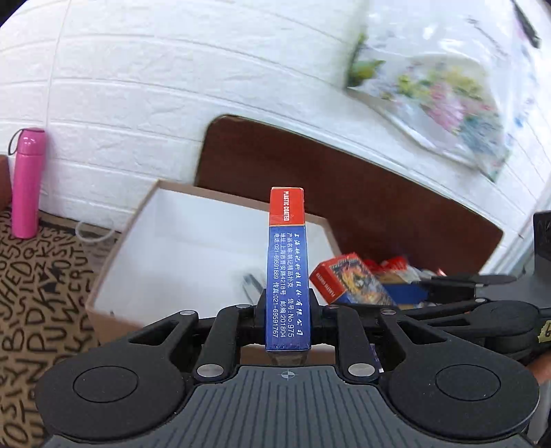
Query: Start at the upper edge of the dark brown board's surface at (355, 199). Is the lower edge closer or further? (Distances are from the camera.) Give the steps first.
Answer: Normal (right, down, forward): [0.10, 0.54, -0.83]
Result: Further
